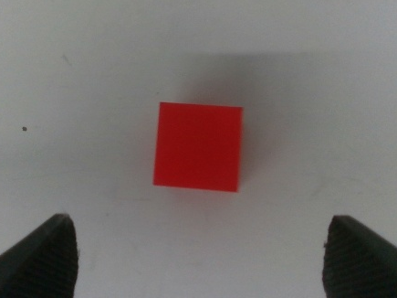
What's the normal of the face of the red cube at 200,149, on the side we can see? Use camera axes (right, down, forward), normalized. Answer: x=-0.05, y=-0.05, z=-1.00
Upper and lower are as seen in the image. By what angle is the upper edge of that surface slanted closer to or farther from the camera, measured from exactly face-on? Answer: 3° farther.
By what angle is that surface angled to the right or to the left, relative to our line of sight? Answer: 3° left.
